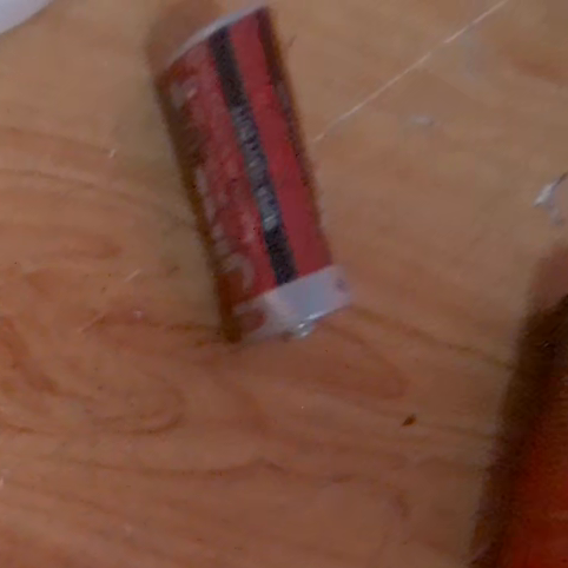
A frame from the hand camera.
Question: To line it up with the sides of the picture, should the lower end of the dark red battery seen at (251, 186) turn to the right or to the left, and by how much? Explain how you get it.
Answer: Ends: lower (291, 339); upper (209, 25)
Result: turn it to the left by 15 deg

